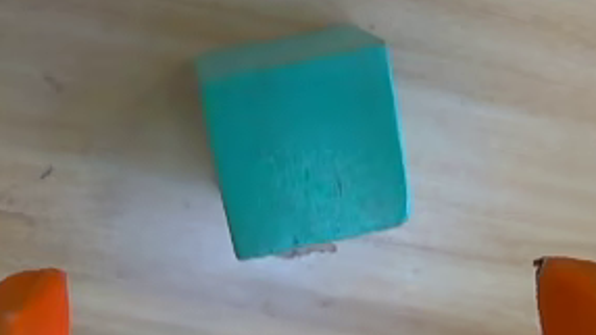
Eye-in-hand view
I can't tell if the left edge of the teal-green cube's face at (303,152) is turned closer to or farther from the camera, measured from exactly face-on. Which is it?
closer
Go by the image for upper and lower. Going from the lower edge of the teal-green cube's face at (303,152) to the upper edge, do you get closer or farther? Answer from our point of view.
closer
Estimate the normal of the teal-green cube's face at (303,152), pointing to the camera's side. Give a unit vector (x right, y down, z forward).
x=0.14, y=0.26, z=-0.96
